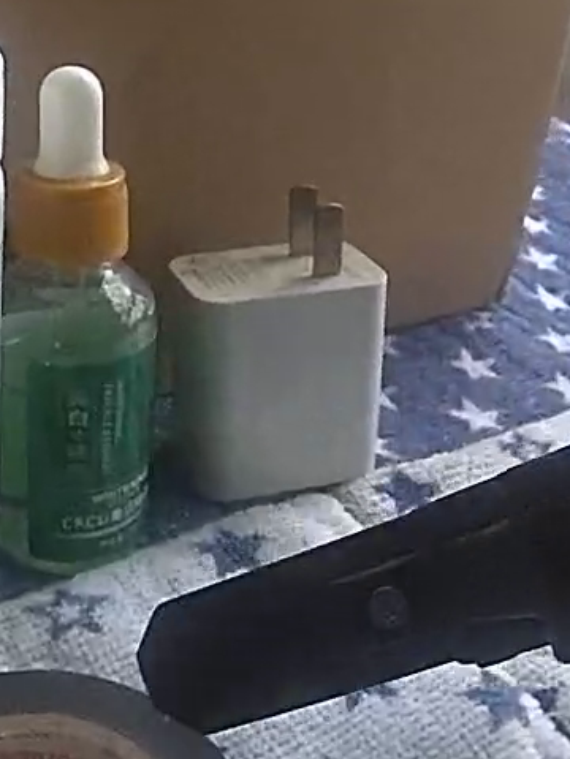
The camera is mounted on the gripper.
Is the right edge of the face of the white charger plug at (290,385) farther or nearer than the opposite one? Farther.
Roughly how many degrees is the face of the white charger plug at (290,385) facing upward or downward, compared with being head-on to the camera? 23° down.
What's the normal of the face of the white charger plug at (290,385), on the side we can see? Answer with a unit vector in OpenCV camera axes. (0.39, 0.36, -0.85)
